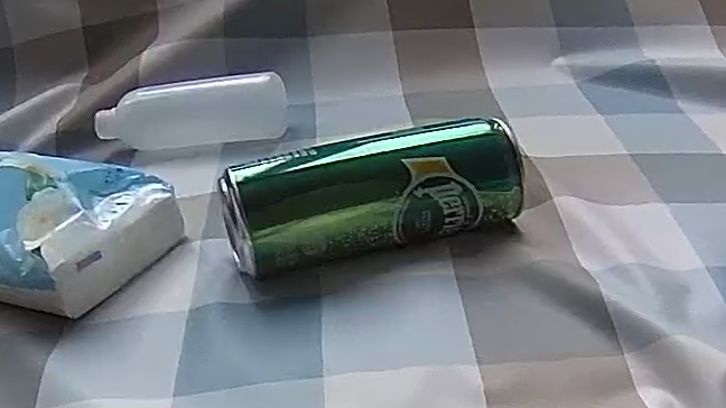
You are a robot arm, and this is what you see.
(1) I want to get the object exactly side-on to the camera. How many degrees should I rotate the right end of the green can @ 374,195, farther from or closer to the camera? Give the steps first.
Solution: Ends: right 521,163; left 227,233
Axis, left to right (right, down, forward): [0.95, -0.25, 0.20]
Result: turn it 13° closer to the camera
